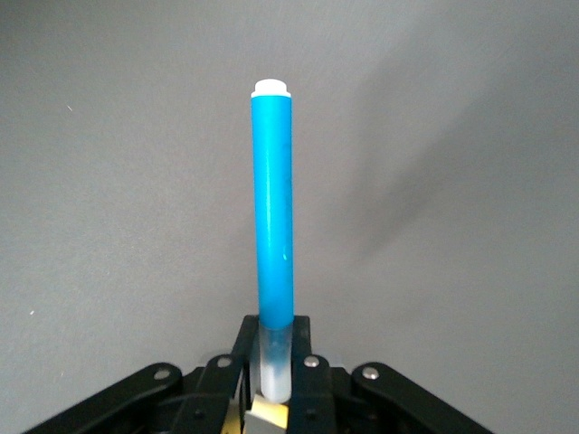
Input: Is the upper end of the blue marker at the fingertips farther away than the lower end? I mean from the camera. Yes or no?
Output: no
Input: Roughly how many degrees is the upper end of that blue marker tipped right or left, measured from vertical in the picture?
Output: left by 1°
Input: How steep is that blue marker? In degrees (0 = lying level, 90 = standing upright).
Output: 3°
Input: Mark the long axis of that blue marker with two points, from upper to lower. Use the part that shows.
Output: (272, 79) and (276, 402)
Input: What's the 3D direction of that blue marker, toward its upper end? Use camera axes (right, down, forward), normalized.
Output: x=0.00, y=-0.98, z=-0.22
